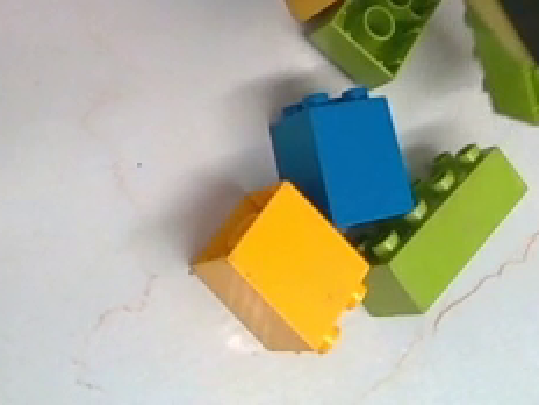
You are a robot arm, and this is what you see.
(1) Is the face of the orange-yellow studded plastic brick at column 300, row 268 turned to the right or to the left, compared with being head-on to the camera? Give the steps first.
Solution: Normal (right, down, forward): (0.37, -0.08, -0.92)
Result: right
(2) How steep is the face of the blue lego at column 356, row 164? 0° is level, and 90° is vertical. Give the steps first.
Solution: Normal (right, down, forward): (0.42, -0.10, -0.90)
Up: (0.42, -0.12, -0.90)
Result: 1°
